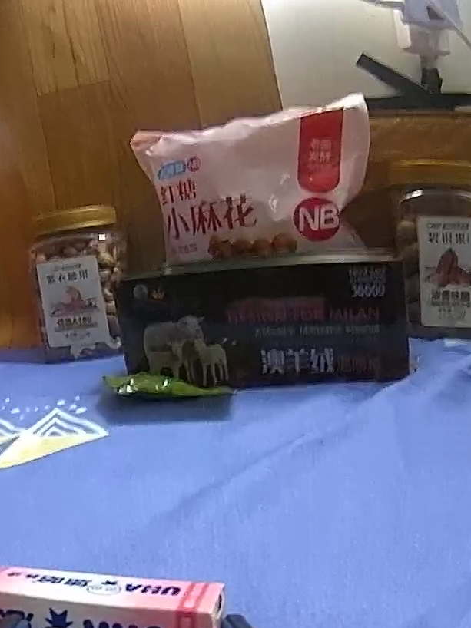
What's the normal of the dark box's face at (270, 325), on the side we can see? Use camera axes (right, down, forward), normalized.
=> [-0.20, 0.15, -0.97]
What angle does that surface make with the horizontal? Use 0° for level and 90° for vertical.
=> 87 degrees.
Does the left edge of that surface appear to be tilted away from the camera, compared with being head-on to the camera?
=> Yes.
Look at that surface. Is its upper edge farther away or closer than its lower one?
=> Closer.
